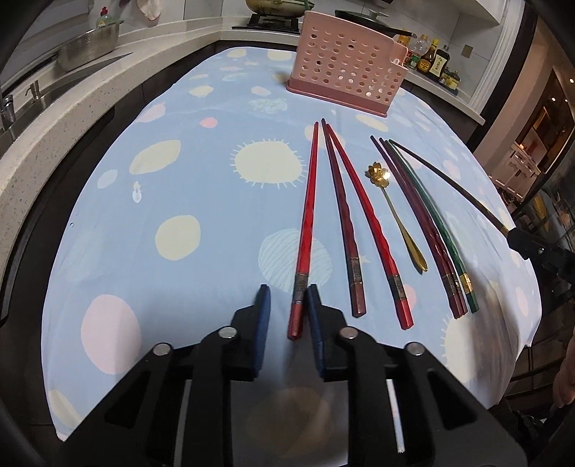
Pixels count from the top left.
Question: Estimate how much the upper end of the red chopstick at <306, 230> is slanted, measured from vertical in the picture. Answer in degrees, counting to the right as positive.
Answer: 6

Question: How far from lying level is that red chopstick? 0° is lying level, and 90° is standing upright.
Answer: 0°

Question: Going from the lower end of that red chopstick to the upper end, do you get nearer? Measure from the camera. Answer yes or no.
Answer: no

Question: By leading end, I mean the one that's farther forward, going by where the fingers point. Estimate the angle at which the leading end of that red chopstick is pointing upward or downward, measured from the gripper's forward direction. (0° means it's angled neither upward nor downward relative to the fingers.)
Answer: 40° upward

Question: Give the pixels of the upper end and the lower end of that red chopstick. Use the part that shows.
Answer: <316, 121> and <293, 339>

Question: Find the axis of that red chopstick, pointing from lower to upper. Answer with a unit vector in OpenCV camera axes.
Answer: [0.14, -0.81, 0.57]

